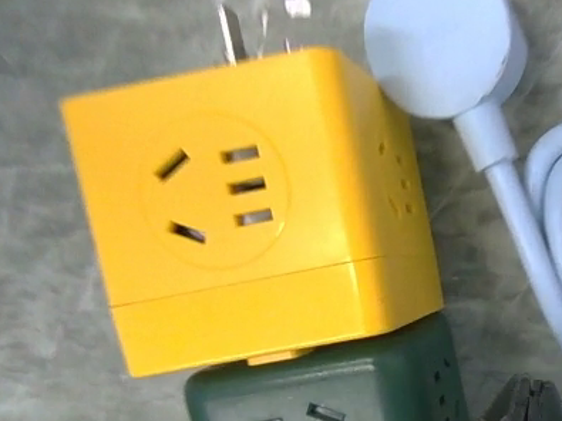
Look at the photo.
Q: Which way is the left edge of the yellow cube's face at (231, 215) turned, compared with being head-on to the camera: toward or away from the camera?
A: Away from the camera
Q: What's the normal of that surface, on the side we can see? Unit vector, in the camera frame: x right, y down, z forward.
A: (-0.43, -0.04, -0.90)
